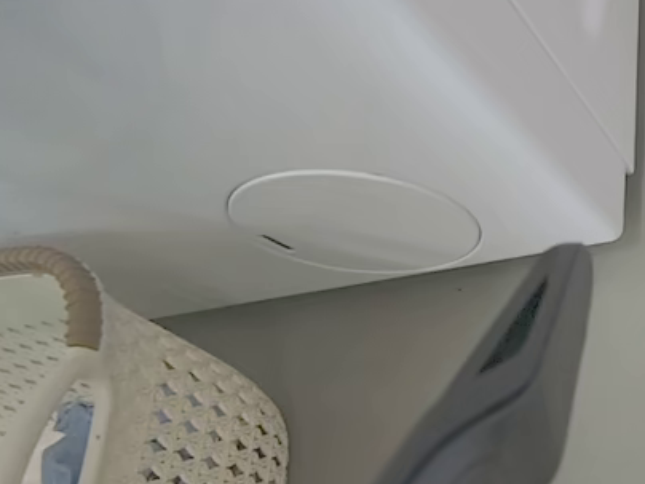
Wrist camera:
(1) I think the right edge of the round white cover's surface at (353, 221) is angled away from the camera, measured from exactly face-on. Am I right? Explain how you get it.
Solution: Normal (right, down, forward): [-0.17, 0.90, -0.40]
Result: no
